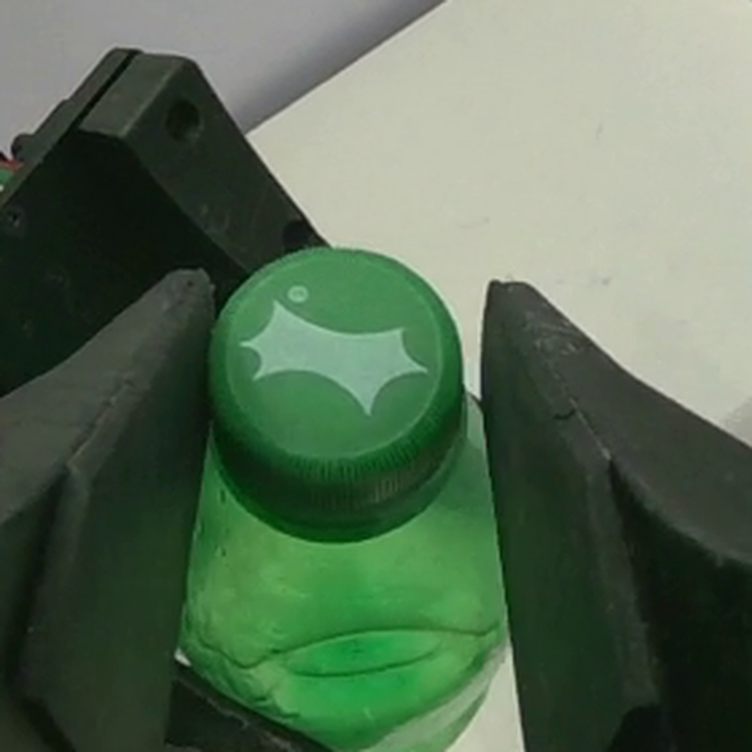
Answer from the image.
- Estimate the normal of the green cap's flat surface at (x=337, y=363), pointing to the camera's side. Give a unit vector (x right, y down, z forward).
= (0.00, -0.41, -0.91)
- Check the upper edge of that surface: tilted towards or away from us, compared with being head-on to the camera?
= Away.
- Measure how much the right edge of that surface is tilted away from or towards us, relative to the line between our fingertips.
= Towards by 1 degree.
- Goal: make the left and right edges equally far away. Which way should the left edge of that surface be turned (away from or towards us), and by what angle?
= Turn it towards us by 2 degrees.
